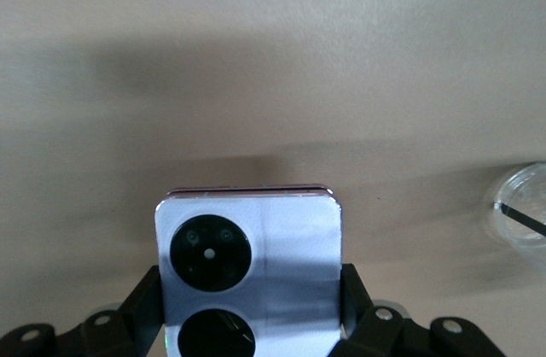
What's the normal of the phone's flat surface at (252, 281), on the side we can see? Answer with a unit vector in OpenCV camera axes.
x=-0.01, y=0.21, z=-0.98
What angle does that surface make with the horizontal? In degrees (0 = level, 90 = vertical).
11 degrees
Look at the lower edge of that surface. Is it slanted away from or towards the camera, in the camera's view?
away
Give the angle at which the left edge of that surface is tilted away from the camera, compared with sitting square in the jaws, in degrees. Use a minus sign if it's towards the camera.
1
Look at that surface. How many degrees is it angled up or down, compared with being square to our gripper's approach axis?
1 degree down
